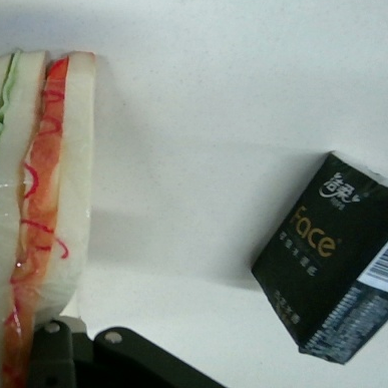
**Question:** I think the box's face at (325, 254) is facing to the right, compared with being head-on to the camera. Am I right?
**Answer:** No

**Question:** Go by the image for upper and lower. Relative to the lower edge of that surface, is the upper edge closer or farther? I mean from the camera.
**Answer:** Farther

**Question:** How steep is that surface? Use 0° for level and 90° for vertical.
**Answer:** 87°

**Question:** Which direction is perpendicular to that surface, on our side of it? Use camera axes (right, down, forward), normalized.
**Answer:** (-0.83, -0.33, -0.44)

